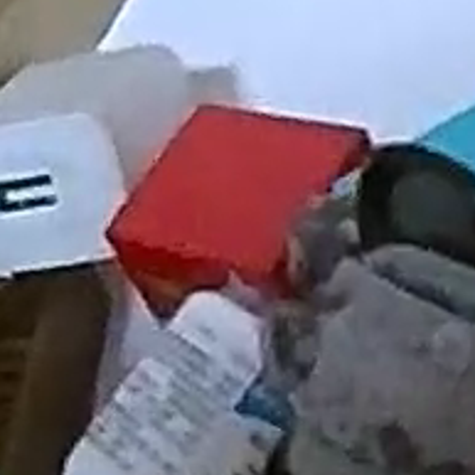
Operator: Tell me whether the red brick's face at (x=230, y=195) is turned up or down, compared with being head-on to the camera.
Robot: Up
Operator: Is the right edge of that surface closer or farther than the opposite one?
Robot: Closer
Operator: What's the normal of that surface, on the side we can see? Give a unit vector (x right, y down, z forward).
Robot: [-0.47, -0.67, -0.57]
